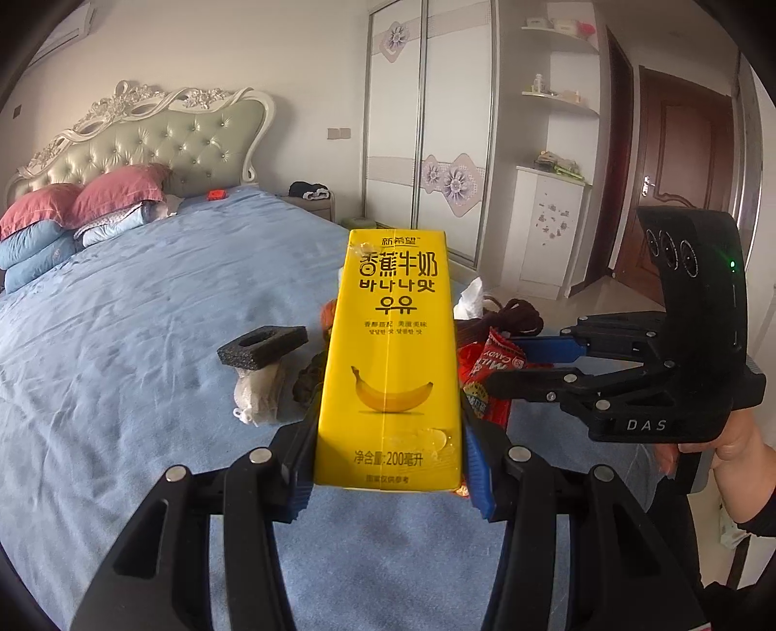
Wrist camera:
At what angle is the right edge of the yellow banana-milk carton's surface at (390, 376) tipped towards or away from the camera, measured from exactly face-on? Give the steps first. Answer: Normal (right, down, forward): (-0.06, -0.58, -0.81)
Result: towards the camera by 3°
